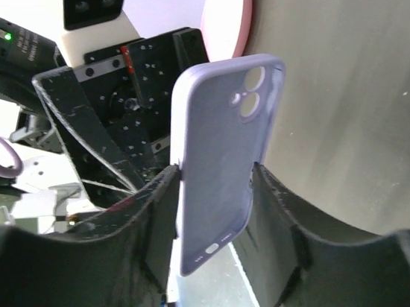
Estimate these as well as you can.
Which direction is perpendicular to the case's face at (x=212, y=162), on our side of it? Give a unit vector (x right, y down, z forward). [0.65, 0.47, -0.60]
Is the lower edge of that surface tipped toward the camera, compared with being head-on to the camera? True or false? False.
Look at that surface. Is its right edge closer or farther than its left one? Farther.
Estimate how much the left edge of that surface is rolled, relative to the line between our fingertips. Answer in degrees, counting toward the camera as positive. 43
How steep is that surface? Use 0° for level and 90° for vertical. 65 degrees.
